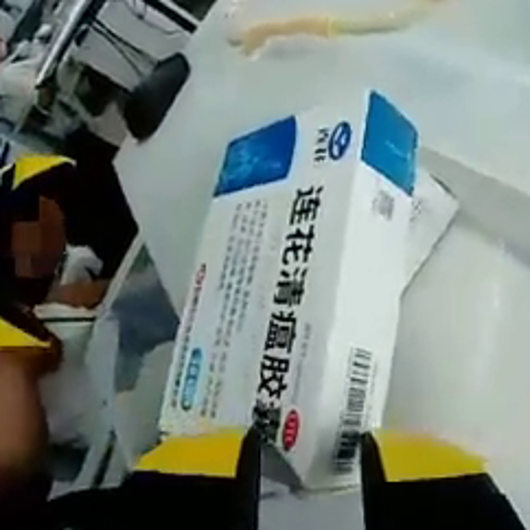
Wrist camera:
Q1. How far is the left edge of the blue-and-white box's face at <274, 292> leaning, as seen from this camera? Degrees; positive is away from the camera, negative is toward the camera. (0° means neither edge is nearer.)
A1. 46

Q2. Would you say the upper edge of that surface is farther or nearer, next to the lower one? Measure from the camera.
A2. farther

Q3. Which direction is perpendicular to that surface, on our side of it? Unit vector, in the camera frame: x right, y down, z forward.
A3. (-0.71, -0.27, -0.65)

